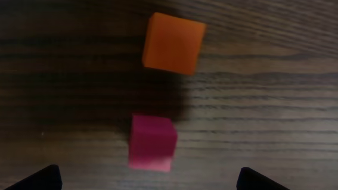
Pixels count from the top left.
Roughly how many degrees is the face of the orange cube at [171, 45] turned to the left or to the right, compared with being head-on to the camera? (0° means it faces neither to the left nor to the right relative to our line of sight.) to the right by 13 degrees
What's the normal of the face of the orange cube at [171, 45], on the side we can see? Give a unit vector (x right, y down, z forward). [0.20, 0.27, -0.94]
